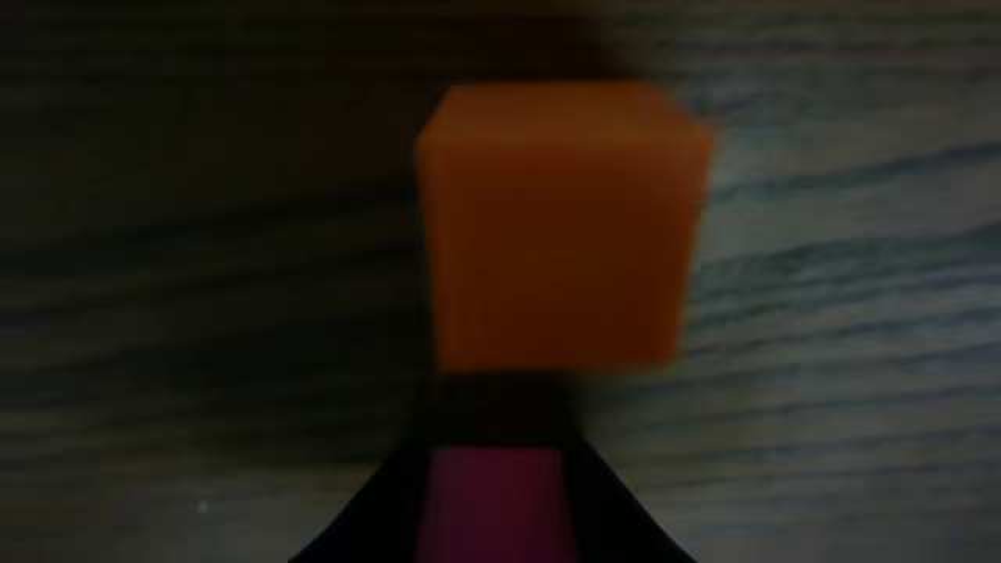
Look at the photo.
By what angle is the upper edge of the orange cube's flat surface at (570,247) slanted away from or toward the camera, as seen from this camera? toward by 26°
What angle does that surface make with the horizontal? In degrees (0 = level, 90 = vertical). 3°
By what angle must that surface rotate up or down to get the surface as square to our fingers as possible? turn it up by 3°
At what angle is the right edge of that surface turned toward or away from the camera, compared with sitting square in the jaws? 0°
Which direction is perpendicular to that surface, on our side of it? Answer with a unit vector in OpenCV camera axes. [-0.05, 0.49, -0.87]
